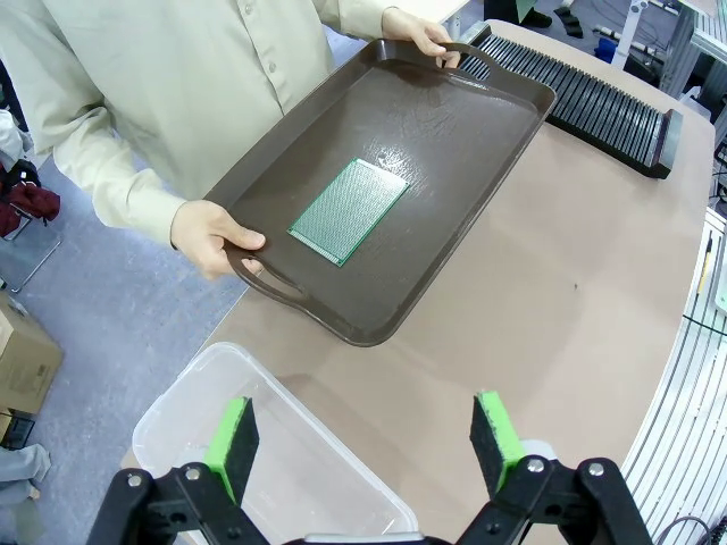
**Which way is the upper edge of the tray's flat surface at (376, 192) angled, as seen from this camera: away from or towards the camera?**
Away from the camera.

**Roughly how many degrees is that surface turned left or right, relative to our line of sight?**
12° left.

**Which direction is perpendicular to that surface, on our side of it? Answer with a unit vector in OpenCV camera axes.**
(-0.20, -0.39, -0.90)

